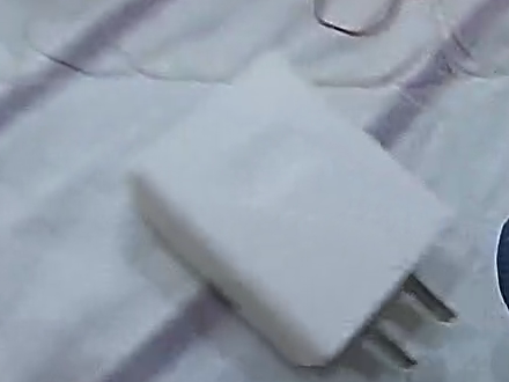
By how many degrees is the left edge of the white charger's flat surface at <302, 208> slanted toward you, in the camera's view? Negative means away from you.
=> 13
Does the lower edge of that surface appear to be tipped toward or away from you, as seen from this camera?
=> Toward.
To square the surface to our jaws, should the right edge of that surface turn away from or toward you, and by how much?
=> Turn it toward me by 4 deg.
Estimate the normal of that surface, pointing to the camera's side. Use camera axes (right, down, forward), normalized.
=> x=0.16, y=-0.25, z=-0.96
